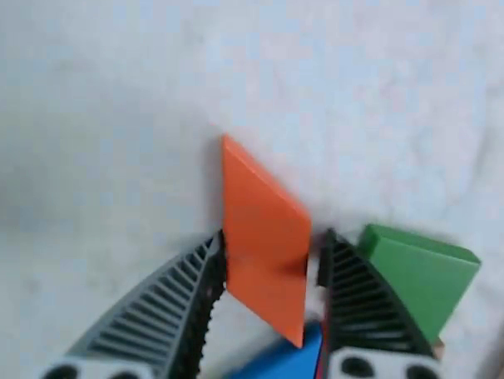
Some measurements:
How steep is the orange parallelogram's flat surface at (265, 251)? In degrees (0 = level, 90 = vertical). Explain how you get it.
Normal (right, down, forward): [-0.09, 0.41, -0.91]
Up: [0.01, 0.40, -0.91]
Result: 6 deg.
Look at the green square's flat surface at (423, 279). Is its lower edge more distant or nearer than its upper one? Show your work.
Normal (right, down, forward): [0.00, 0.41, -0.91]
Result: More distant.
